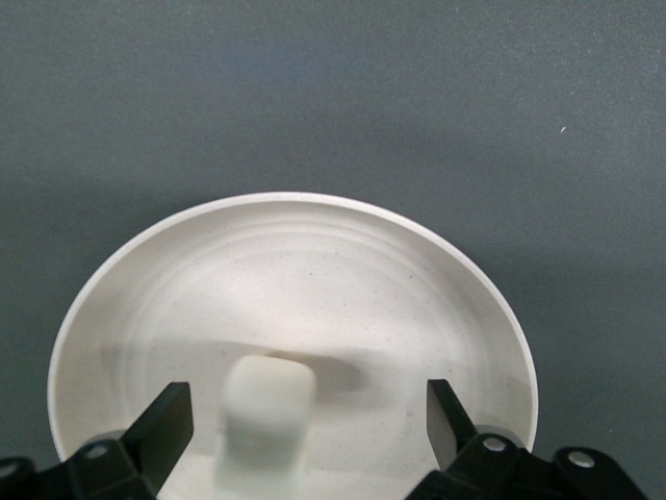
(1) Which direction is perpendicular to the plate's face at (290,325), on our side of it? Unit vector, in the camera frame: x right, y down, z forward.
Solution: x=0.03, y=0.28, z=-0.96
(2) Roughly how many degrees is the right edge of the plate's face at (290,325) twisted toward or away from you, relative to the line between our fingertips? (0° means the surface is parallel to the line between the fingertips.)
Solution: 2° away
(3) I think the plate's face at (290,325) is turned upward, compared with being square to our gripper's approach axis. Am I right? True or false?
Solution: false
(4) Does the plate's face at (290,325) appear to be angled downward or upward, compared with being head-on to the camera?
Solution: down
